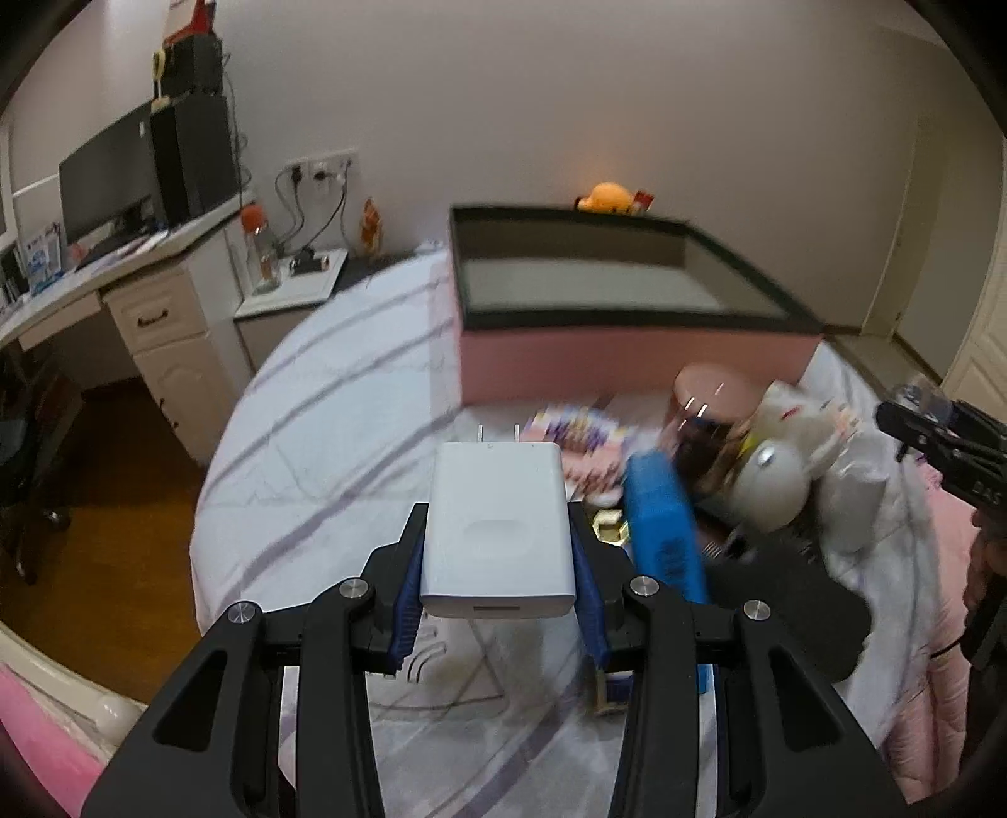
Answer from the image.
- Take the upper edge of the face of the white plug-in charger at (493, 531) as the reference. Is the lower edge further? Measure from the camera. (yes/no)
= No
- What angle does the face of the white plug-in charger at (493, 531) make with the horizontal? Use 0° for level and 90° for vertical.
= 2 deg
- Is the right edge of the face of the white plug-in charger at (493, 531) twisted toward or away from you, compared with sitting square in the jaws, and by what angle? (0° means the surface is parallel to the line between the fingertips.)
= Toward by 1 deg
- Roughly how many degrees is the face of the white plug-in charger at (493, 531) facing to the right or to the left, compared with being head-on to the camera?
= 0 deg
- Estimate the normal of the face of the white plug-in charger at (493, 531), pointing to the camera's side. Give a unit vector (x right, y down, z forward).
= x=0.01, y=-0.74, z=-0.67
